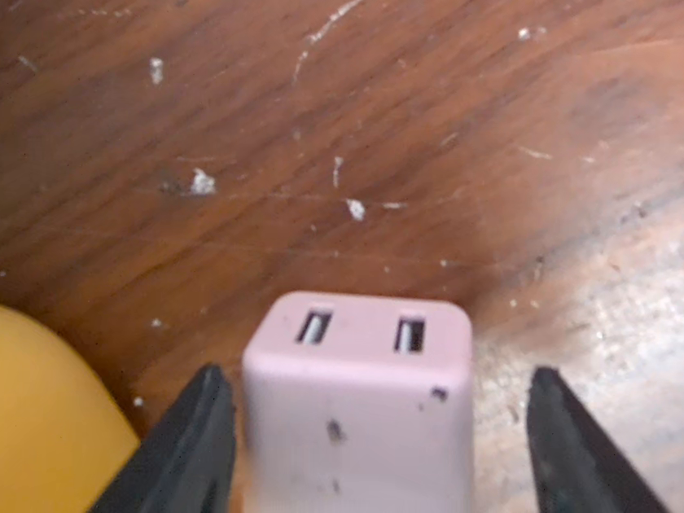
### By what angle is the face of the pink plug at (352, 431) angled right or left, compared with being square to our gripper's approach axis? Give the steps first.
Normal (right, down, forward): x=-0.20, y=0.47, z=-0.86
Fingers: x=0.04, y=-0.71, z=0.71
Result: left by 9°

